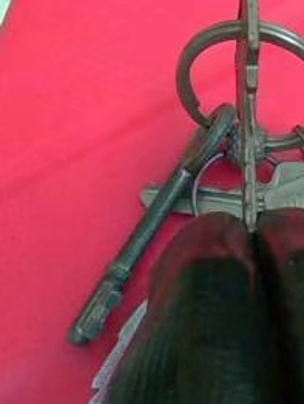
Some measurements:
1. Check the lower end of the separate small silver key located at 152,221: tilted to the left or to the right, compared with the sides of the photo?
Left
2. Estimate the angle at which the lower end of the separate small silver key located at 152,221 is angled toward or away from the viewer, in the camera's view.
Toward by 5 degrees
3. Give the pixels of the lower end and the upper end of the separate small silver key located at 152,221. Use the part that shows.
73,343 and 229,104
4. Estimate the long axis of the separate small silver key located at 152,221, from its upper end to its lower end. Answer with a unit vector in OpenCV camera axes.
x=-0.54, y=0.83, z=-0.11
